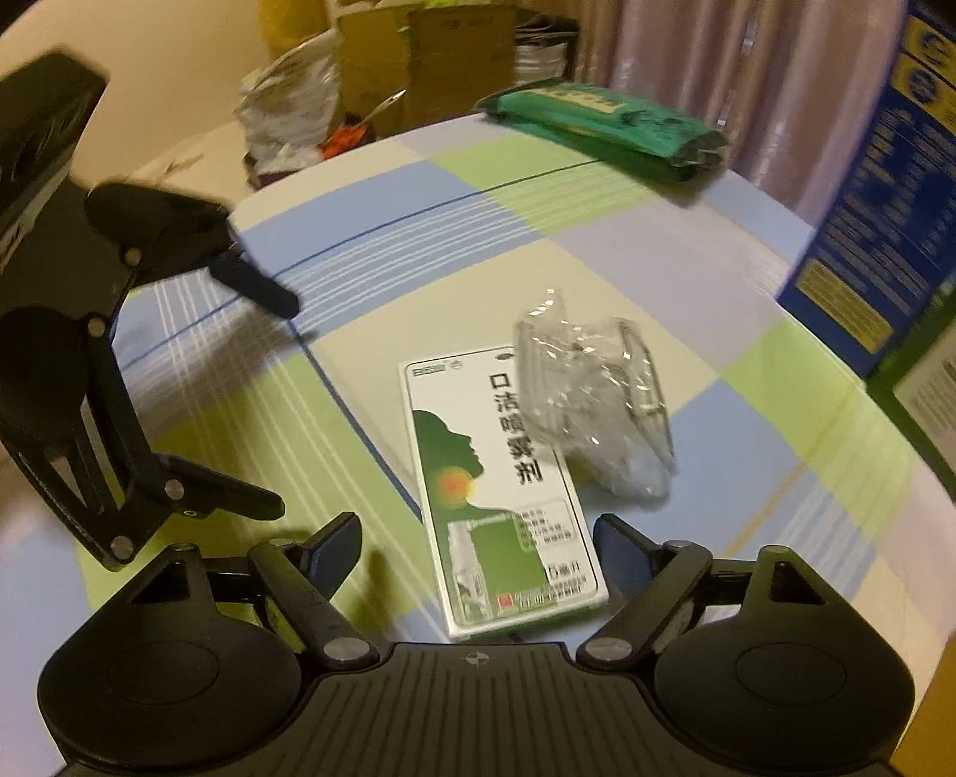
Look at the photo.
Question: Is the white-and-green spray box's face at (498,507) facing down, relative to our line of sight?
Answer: no

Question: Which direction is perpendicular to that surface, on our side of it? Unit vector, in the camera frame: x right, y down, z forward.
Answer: x=-0.01, y=-0.57, z=-0.82

